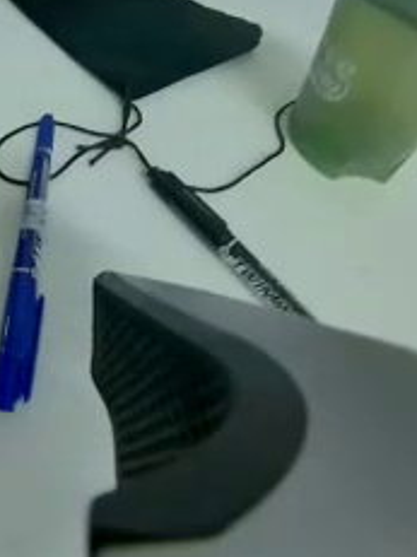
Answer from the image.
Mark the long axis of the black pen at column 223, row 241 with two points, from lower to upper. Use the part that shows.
column 302, row 324 and column 148, row 167
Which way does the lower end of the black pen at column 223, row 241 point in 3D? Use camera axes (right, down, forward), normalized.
x=0.67, y=0.74, z=-0.04
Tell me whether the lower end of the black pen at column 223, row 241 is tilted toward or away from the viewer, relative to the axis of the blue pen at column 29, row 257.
Away from the viewer.
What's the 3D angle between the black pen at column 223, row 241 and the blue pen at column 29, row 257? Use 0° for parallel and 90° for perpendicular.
36 degrees.
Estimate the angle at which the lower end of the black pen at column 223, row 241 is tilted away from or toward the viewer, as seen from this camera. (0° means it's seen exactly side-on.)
5 degrees toward the viewer.
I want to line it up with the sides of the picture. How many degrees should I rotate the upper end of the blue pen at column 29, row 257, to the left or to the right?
Turn it 7 degrees to the left.
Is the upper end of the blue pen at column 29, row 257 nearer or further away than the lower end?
Further away.
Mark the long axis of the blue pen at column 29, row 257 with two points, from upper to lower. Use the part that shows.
column 46, row 116 and column 10, row 412
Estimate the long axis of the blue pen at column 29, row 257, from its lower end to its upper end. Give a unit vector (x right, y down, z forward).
x=-0.16, y=-0.92, z=0.35
